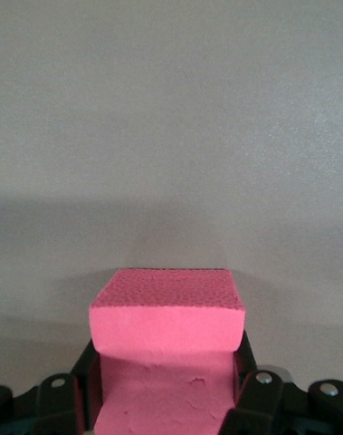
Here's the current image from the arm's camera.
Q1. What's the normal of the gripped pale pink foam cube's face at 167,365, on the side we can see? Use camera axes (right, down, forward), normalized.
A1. (-0.06, 0.11, -0.99)

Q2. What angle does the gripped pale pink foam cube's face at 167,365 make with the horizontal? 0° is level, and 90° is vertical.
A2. 0 deg

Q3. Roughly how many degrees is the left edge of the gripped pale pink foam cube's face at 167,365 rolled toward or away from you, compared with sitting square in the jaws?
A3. 1 deg away from me

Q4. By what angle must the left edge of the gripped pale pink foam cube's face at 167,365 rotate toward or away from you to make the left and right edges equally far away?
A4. Turn it 4 deg toward me

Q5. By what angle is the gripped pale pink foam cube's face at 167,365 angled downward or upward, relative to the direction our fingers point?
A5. 0 deg

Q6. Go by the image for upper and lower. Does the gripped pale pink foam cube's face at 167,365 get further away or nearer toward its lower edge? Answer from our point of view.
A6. Further away

